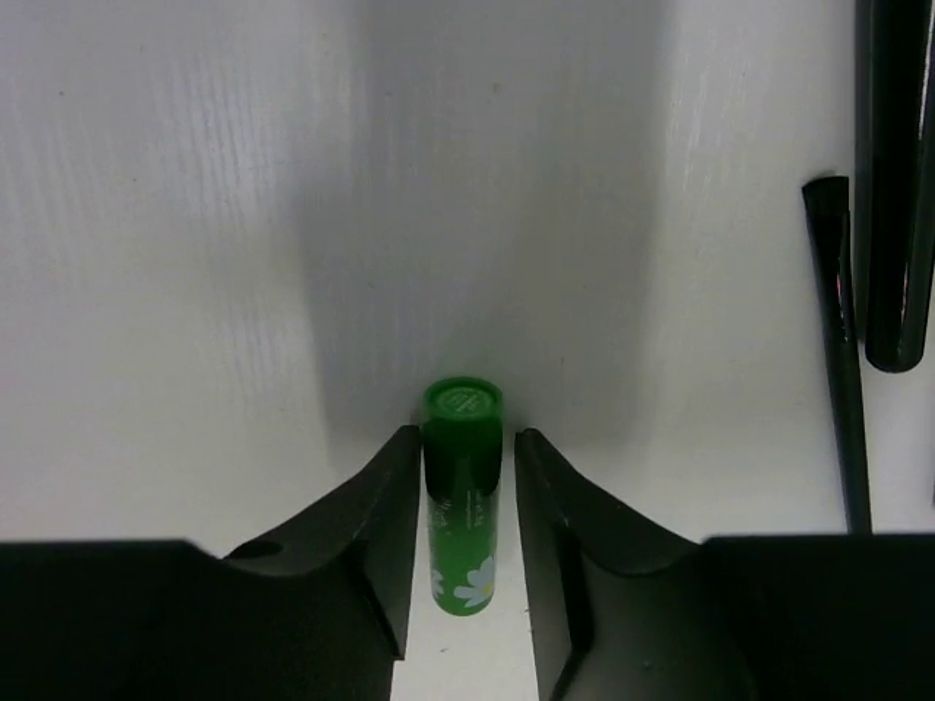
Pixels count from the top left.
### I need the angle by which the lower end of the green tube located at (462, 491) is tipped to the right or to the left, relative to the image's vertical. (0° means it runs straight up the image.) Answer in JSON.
{"direction": "none", "degrees": 0}

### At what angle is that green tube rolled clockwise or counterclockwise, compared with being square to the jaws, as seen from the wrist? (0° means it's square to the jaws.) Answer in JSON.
{"direction": "CW", "degrees": 1}

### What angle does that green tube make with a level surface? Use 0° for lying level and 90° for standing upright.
0°

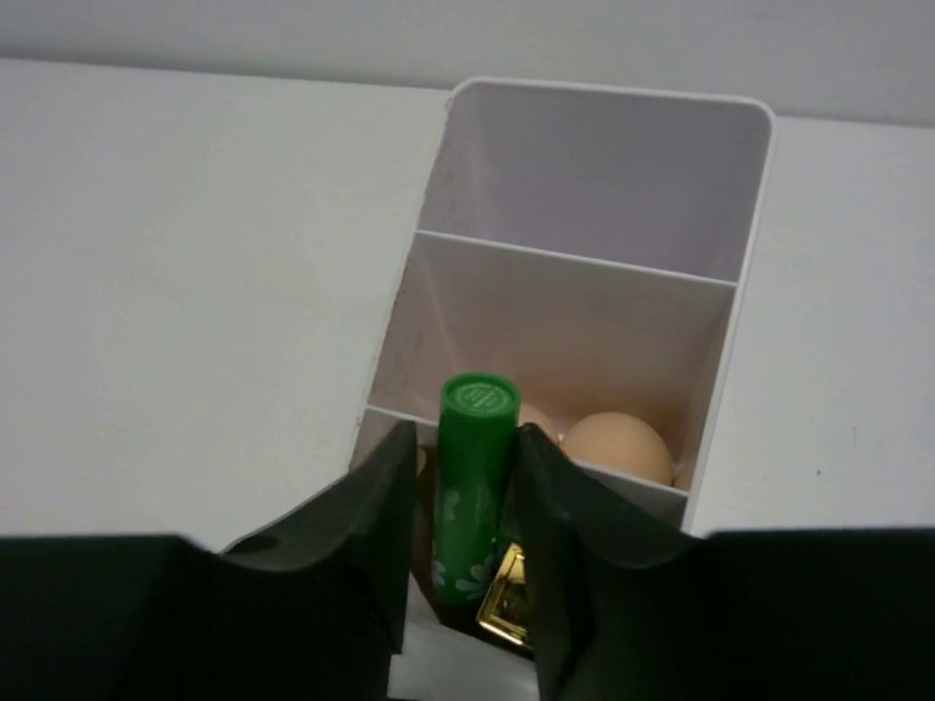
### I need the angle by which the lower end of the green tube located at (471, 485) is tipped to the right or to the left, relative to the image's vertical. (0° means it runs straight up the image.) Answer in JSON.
{"direction": "left", "degrees": 5}

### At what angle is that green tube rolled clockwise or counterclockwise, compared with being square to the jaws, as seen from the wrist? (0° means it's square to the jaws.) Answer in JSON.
{"direction": "CW", "degrees": 5}

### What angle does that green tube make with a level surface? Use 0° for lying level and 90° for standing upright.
53°

